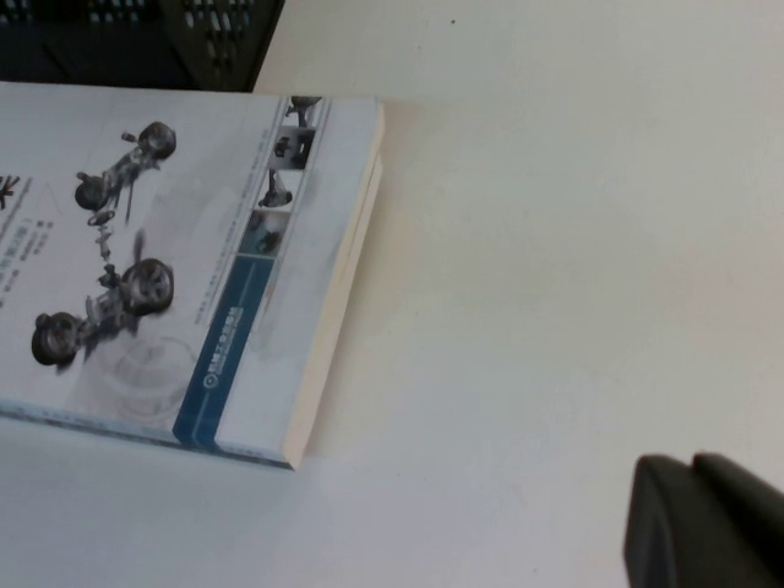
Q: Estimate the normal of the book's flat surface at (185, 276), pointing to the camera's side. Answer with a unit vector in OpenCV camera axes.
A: x=-0.18, y=-0.44, z=-0.88
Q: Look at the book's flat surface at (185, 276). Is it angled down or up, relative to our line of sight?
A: up
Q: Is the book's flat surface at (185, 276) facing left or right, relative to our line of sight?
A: left
